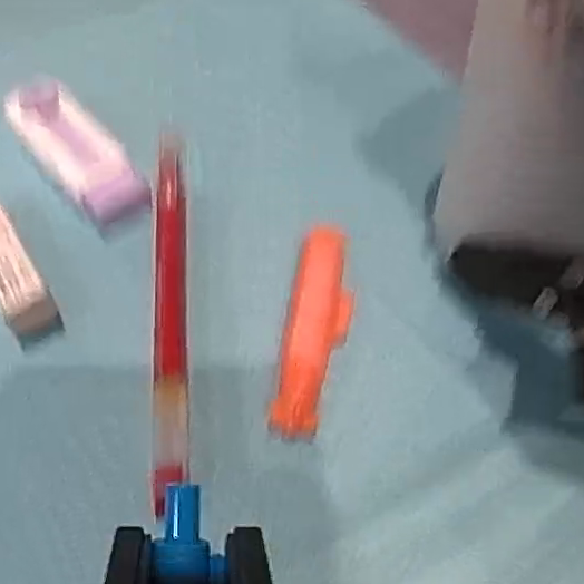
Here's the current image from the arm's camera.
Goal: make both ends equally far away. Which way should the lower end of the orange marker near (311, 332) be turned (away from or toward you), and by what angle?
Turn it 28° away from me.
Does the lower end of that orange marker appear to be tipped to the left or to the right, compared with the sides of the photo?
Left.
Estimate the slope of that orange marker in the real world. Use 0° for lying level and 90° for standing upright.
5°.
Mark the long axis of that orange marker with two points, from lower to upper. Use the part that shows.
(292, 438) and (328, 226)
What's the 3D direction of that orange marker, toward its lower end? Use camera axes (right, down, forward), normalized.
(-0.16, 0.85, -0.51)
